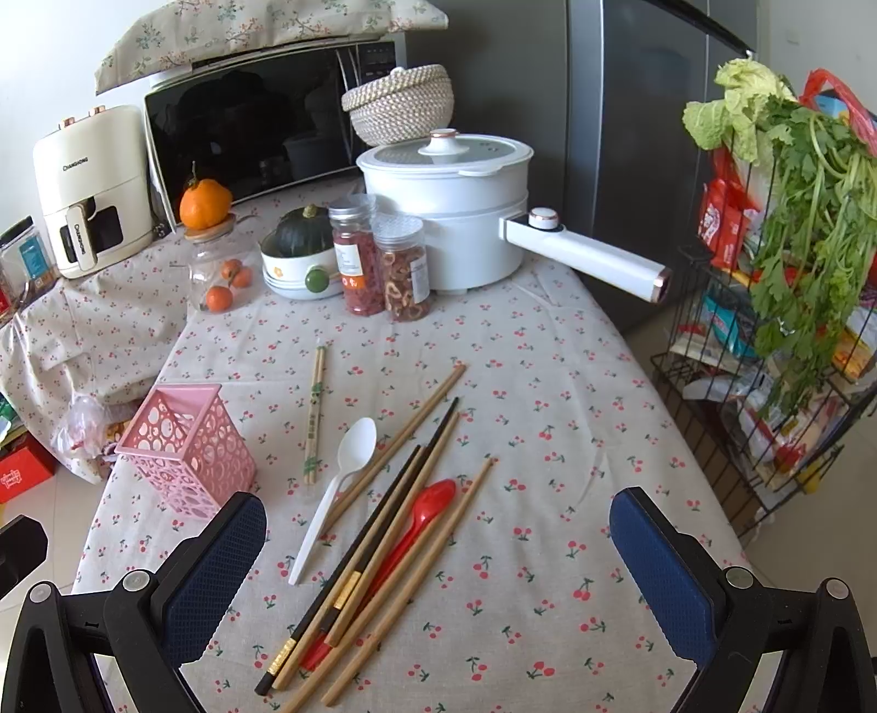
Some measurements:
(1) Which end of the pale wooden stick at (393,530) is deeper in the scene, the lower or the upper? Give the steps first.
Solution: Ends: lower (328,645); upper (457,412)
Axis, upper to lower (right, down, forward): [-0.38, 0.57, -0.72]
Result: the upper end
